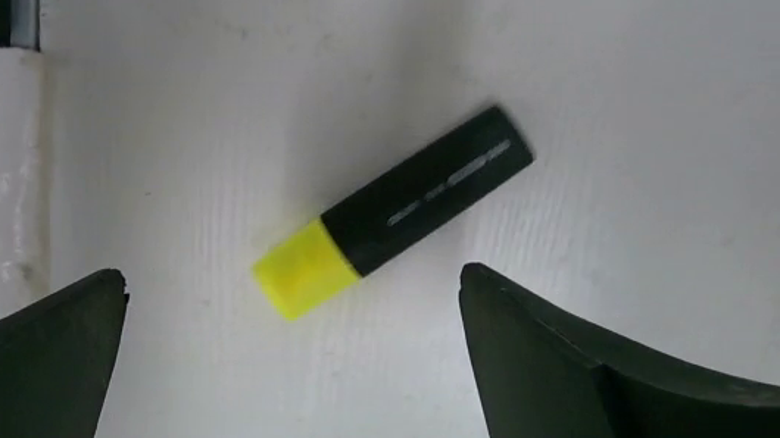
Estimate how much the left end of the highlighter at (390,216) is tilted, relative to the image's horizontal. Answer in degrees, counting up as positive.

-34

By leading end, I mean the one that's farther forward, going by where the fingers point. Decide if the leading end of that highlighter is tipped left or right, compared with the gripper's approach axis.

right

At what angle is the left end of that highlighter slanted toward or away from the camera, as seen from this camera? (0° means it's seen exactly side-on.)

3 degrees away

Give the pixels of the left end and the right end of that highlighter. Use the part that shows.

(267,298) and (518,130)

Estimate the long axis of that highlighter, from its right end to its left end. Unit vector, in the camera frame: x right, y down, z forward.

(-0.83, 0.56, 0.06)

